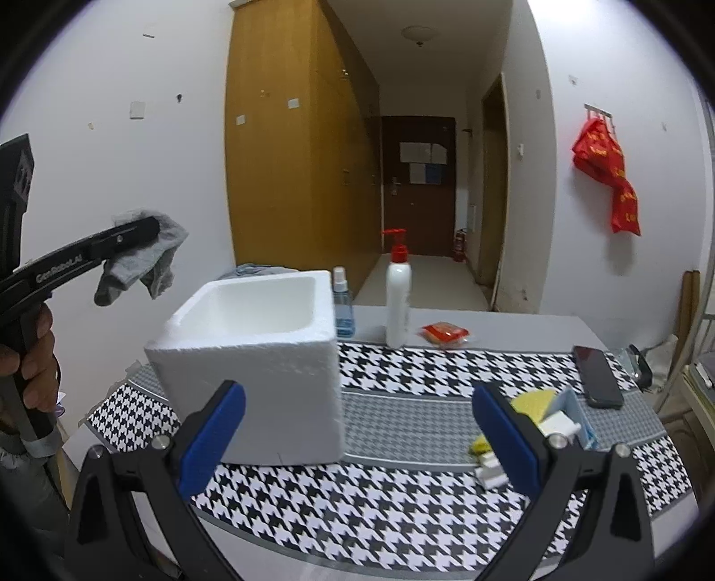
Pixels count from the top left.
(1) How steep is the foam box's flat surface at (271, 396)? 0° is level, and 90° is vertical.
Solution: 90°
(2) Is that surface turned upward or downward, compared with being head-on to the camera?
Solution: down
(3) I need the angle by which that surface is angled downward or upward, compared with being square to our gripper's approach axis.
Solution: 9° down
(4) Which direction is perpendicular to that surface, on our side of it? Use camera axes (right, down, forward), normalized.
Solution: (0.12, 0.35, -0.93)
